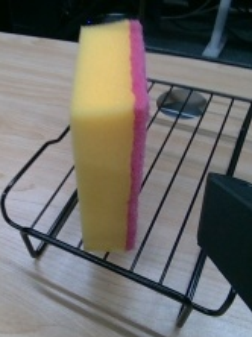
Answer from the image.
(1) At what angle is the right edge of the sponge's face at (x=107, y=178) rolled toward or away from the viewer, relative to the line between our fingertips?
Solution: 6° toward the viewer
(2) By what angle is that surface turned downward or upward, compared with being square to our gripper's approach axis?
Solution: 31° downward
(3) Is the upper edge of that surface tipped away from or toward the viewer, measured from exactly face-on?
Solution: toward the viewer
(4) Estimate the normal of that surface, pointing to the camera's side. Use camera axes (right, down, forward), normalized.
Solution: [0.01, 0.72, -0.69]
